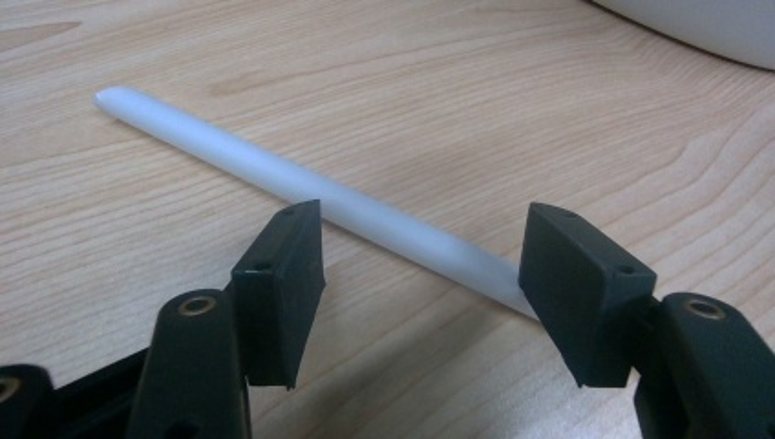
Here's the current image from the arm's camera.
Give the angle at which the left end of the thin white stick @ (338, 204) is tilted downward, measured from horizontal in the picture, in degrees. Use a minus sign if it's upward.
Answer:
-25
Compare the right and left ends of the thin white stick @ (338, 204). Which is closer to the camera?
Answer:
Right.
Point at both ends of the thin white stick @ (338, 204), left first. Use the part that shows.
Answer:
(97, 91) and (546, 301)
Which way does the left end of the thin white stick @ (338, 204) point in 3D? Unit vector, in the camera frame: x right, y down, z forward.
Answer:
[-0.90, -0.42, 0.13]
